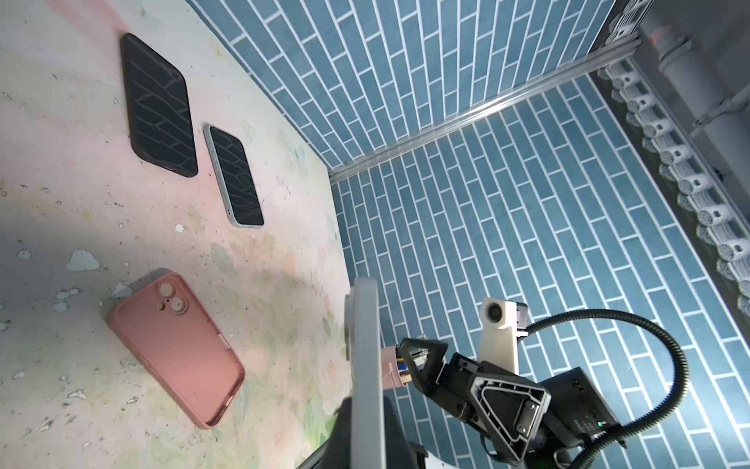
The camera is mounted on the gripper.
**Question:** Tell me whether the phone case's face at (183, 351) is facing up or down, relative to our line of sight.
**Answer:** Up

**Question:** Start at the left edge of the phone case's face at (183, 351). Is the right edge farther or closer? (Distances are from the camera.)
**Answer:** Farther

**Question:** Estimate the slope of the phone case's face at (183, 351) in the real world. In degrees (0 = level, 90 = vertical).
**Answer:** 1°

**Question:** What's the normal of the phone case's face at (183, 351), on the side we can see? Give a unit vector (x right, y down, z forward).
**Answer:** [0.94, -0.29, -0.19]

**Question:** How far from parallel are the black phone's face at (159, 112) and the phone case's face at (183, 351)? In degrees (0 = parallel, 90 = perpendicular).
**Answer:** 1°

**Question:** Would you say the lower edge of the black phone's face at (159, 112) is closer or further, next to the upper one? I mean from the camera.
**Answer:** Closer

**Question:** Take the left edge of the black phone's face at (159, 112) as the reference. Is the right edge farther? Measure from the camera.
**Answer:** Yes

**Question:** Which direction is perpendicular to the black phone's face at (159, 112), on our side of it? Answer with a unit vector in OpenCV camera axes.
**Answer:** [0.94, -0.27, -0.21]

